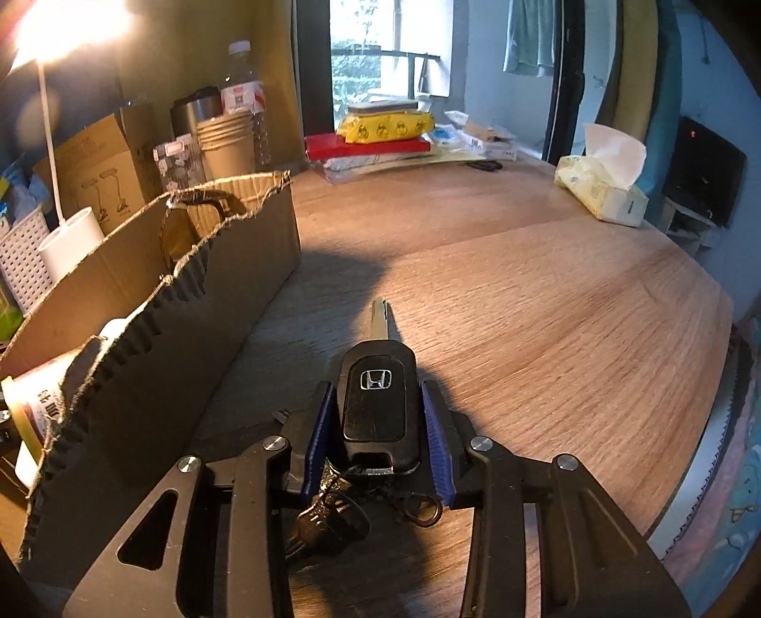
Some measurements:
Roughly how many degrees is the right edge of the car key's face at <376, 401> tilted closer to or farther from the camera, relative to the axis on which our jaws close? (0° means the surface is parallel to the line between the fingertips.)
4° closer to the camera.

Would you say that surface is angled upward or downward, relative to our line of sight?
Upward.

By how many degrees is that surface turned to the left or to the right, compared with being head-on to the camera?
4° to the left.

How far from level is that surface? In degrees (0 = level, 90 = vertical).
6°.

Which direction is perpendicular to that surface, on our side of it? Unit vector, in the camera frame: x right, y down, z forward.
(-0.06, -0.77, -0.64)

